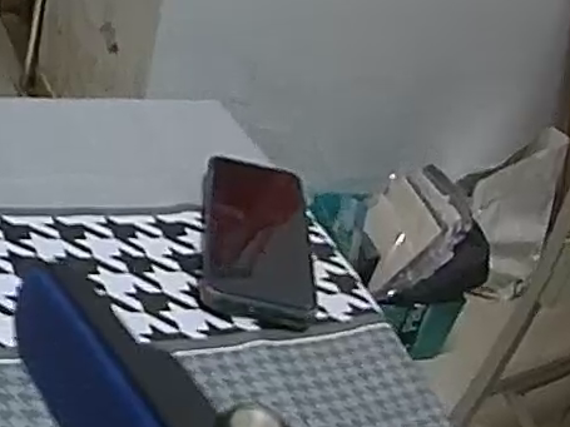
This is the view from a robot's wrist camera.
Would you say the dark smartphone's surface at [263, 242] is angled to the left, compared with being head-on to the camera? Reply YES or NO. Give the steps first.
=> Normal (right, down, forward): [0.31, -0.81, -0.50]
Result: NO
